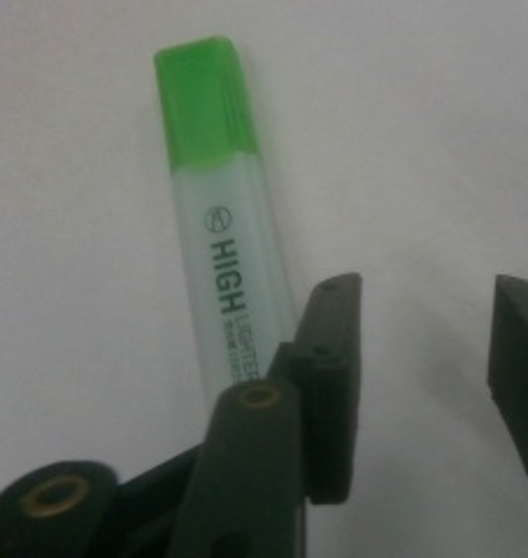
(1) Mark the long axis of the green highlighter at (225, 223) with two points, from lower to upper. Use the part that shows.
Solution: (257, 390) and (189, 39)
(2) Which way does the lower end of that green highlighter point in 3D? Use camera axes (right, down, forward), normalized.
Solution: (0.19, 0.95, -0.23)
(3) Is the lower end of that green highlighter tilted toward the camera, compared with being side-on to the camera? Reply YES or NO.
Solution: YES
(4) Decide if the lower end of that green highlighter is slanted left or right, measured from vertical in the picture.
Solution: right
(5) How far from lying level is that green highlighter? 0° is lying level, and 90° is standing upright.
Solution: 2 degrees
